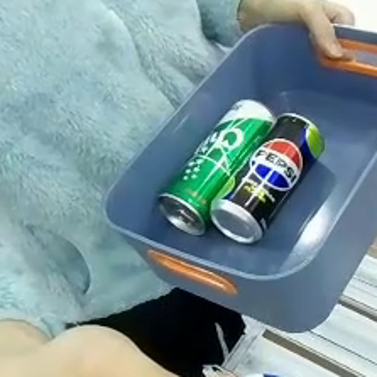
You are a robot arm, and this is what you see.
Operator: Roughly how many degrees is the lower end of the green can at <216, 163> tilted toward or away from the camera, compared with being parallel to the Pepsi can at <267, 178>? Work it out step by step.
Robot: Ends: lower <172, 223>; upper <261, 103>
Axis, upper to lower (right, down, forward): [-0.55, 0.75, -0.36]
Other ends: lower <225, 234>; upper <311, 123>
Other axis, upper to lower: [-0.58, 0.73, -0.36]
Result: 0 degrees
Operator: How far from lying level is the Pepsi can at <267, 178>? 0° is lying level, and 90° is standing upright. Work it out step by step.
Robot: Ends: lower <225, 234>; upper <311, 123>
Axis, upper to lower (right, down, forward): [-0.58, 0.73, -0.36]
Up: [-0.30, -0.63, -0.71]
Result: 2 degrees
